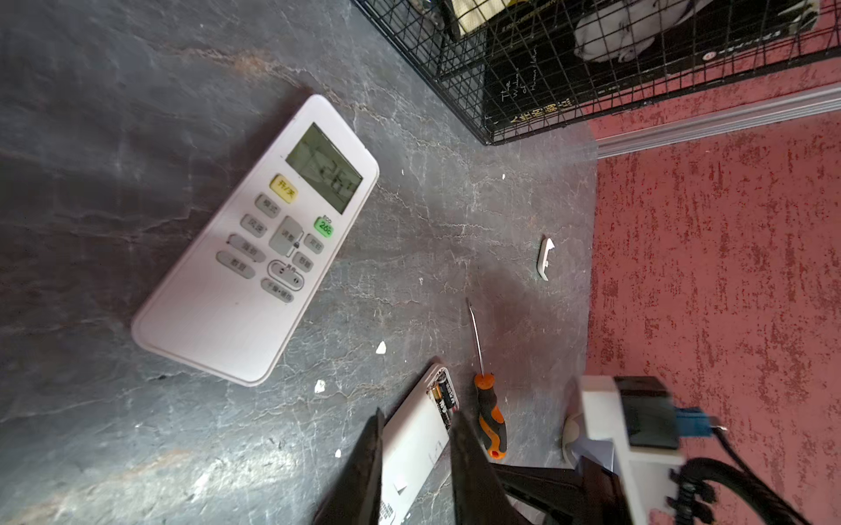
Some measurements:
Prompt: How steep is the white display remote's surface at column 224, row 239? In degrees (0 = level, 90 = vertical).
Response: 1°.

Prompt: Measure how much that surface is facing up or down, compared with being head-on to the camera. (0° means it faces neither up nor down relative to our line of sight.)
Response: Up by 3°.

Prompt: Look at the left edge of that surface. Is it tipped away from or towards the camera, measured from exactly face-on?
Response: Towards the camera.

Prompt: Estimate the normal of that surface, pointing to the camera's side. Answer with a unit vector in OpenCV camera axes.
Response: (0.76, 0.00, -0.65)

